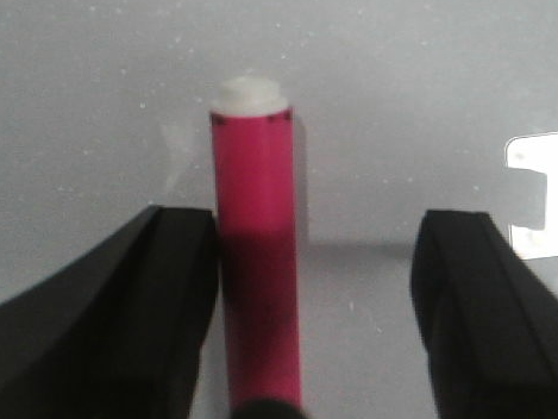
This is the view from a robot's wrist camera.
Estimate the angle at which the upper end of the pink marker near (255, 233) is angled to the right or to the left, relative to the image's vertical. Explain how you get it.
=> Ends: upper (247, 76); lower (263, 409)
Result: left by 3 degrees
